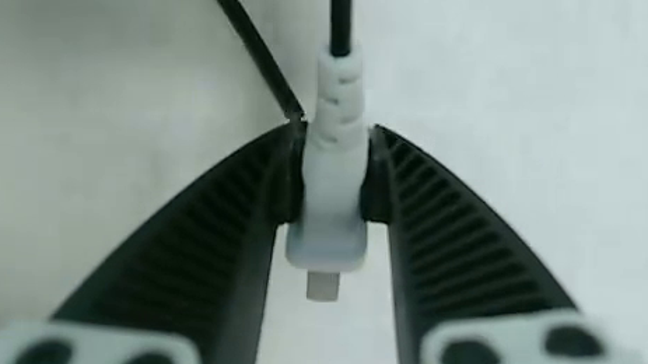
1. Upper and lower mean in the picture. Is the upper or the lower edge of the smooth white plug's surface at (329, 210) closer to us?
The upper edge.
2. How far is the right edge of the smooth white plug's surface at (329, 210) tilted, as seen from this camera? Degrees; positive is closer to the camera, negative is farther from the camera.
-1
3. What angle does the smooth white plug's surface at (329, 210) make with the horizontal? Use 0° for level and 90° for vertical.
21°.
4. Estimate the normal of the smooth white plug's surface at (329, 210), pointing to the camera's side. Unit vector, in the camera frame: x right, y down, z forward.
(0.00, 0.36, -0.93)
